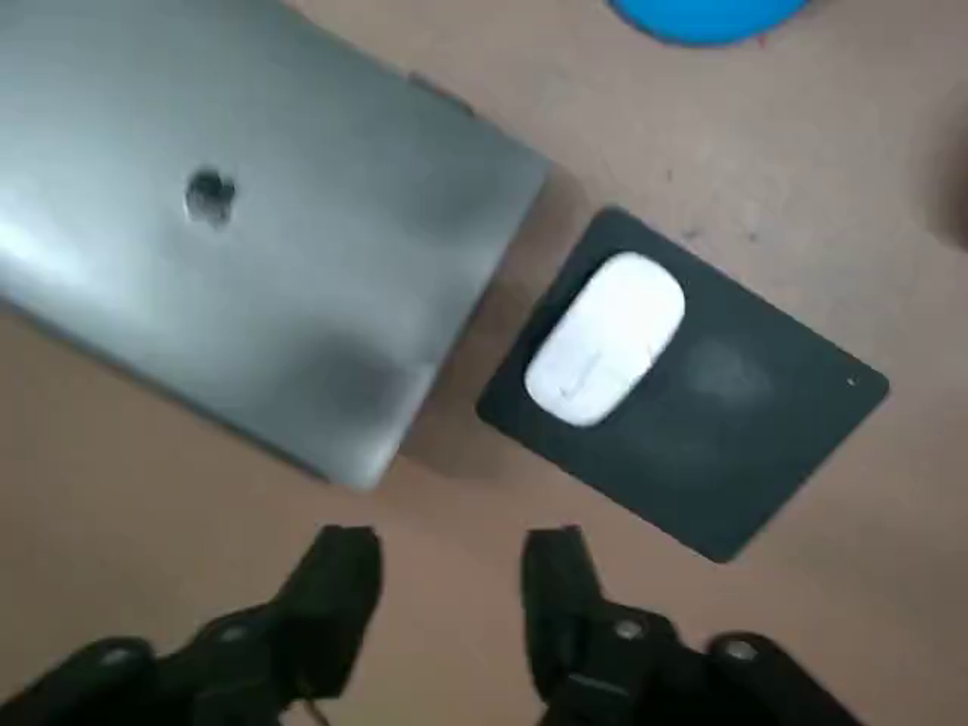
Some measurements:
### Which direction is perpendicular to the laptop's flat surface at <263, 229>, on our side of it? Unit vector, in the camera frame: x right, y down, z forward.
[0.01, 0.04, -1.00]

